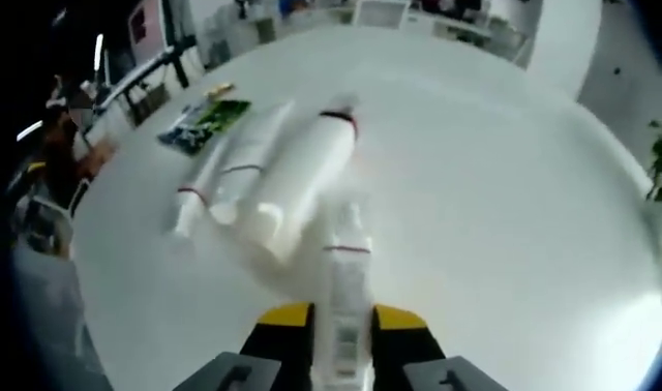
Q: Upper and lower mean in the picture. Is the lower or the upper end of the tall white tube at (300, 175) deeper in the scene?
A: Upper.
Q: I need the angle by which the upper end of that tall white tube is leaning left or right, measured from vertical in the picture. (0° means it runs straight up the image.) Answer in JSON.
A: {"direction": "right", "degrees": 34}
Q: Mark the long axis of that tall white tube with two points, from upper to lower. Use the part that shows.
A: (350, 108) and (256, 246)
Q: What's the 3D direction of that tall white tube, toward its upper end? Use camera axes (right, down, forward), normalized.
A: x=0.40, y=-0.75, z=0.53
